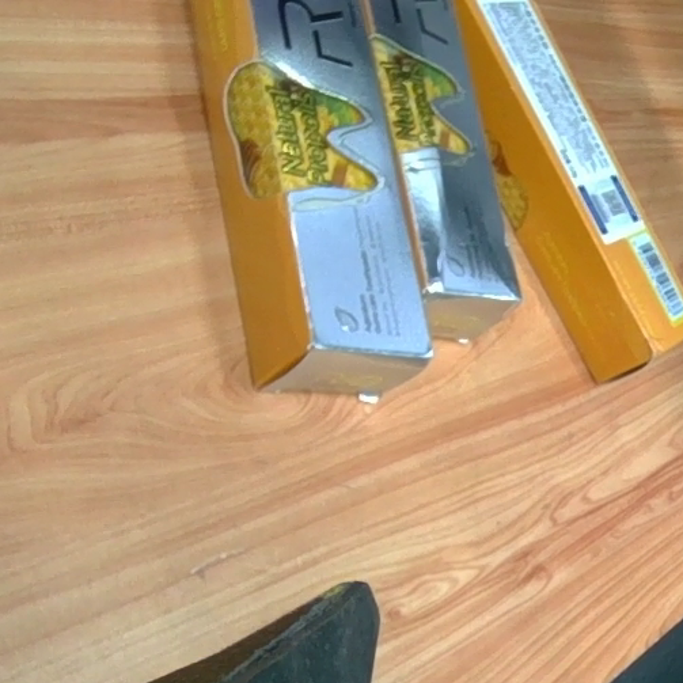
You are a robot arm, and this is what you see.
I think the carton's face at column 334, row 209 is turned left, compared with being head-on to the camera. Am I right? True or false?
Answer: False
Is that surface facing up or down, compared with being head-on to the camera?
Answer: Up
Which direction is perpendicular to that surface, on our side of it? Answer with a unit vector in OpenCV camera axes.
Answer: [0.45, -0.40, -0.80]
